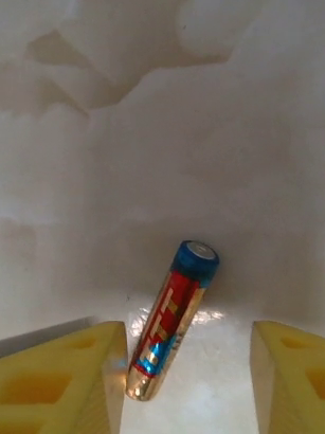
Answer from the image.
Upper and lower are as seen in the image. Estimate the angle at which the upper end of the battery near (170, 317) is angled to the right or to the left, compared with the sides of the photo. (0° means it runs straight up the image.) 23 degrees right
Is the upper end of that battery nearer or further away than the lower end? nearer
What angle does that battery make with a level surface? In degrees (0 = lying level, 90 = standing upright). 0 degrees
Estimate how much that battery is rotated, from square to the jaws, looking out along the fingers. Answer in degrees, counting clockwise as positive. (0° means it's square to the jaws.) 21
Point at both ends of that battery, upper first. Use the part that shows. (202, 243) and (135, 399)
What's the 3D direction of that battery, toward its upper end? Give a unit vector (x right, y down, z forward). (0.34, -0.87, -0.36)
